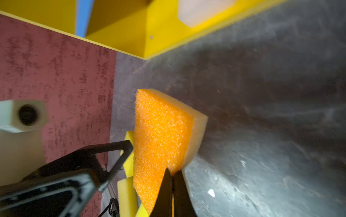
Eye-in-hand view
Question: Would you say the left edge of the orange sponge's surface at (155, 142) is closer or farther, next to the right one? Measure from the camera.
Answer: Farther

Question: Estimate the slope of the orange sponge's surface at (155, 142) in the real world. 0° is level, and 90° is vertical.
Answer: 6°

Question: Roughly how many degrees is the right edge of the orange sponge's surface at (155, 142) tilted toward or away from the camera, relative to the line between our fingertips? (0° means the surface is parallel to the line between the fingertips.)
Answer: 52° toward

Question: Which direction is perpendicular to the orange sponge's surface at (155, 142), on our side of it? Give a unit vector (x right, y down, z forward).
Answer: (-0.77, 0.06, -0.64)

